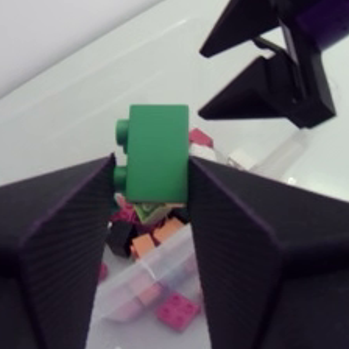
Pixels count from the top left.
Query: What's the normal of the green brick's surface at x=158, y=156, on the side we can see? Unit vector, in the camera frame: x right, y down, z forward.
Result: (0.09, -0.02, -1.00)
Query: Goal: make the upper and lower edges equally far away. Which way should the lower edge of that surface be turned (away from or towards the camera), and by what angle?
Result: Turn it 4° away from the camera.
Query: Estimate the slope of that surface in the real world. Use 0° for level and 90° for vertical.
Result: 34°.
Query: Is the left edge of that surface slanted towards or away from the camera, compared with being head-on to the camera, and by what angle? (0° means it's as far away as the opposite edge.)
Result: 2° towards the camera.
